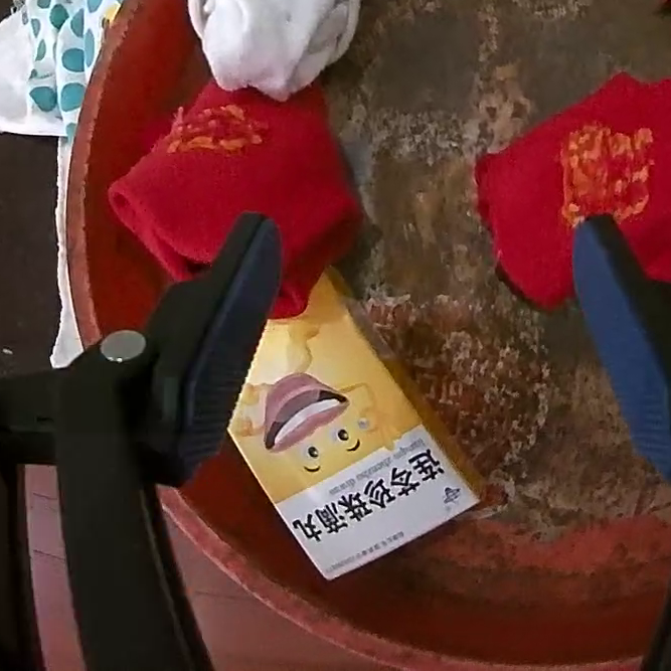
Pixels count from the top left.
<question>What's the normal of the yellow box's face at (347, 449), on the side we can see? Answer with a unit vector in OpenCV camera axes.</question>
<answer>x=-0.26, y=-0.05, z=-0.97</answer>
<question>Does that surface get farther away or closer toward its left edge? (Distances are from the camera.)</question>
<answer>farther away</answer>
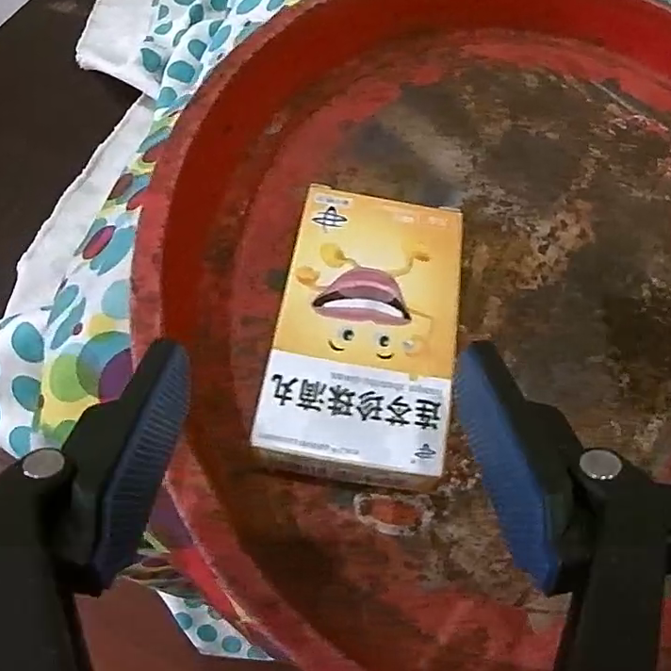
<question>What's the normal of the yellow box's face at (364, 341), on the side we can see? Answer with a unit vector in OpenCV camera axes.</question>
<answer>x=0.09, y=-0.37, z=-0.92</answer>
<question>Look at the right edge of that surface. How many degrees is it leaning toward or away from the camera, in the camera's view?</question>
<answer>away by 8°</answer>
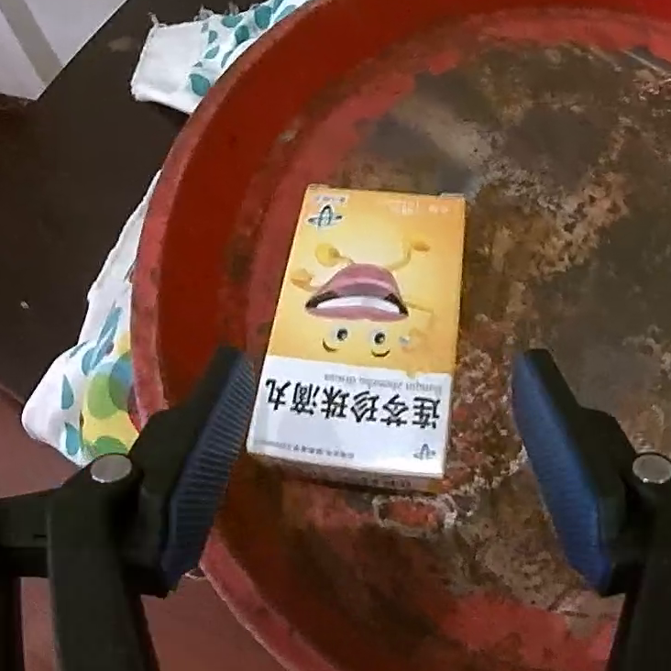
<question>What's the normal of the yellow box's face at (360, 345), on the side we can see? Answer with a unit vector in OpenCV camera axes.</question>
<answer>x=-0.12, y=-0.37, z=-0.92</answer>
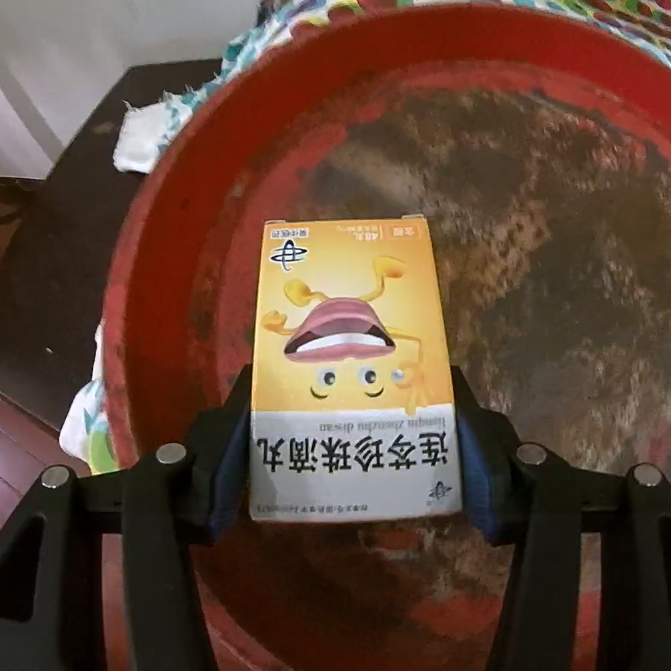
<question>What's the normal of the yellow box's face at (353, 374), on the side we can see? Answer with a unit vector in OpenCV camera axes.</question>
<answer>x=-0.03, y=-0.34, z=-0.94</answer>
